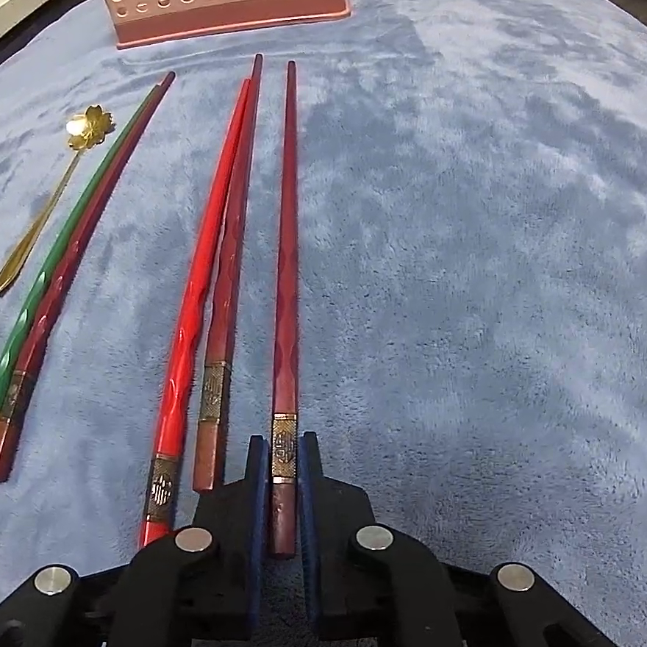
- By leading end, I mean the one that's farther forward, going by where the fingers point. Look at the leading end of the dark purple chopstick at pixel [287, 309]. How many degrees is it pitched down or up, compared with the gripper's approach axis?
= up by 46 deg
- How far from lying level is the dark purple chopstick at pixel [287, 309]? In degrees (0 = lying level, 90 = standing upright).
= 0 deg
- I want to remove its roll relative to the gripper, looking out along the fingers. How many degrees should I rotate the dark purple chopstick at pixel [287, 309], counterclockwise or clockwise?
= turn it counterclockwise by 1 deg
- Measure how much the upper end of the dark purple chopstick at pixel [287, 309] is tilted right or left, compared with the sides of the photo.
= right by 1 deg
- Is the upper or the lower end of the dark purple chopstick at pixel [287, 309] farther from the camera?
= upper
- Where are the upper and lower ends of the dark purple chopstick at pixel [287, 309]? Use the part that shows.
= [291, 61] and [282, 558]
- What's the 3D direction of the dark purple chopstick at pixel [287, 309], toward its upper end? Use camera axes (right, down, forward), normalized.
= x=-0.02, y=-0.86, z=0.51
